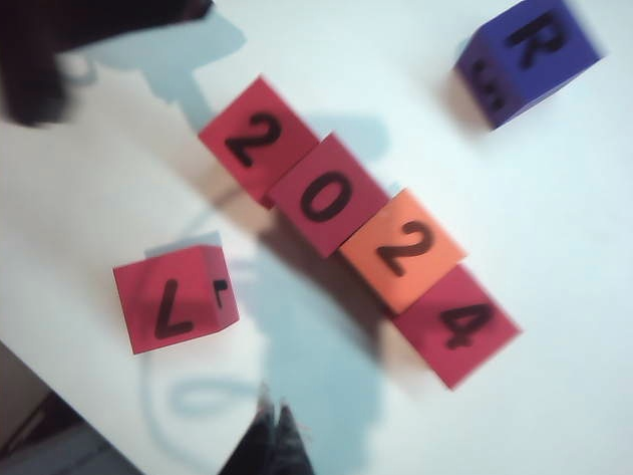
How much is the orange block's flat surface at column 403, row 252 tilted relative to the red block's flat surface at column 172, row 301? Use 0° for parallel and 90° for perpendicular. 1 degree
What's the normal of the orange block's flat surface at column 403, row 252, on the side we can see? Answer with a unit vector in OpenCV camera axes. [-0.04, -0.02, -1.00]
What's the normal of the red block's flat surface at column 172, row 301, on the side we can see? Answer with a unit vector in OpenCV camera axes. [-0.02, -0.03, -1.00]
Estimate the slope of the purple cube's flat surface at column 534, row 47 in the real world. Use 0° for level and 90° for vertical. 2 degrees
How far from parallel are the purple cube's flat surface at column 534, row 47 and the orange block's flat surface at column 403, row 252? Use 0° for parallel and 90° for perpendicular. 1 degree
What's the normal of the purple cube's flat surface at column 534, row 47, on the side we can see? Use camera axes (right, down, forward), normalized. [-0.05, -0.01, -1.00]
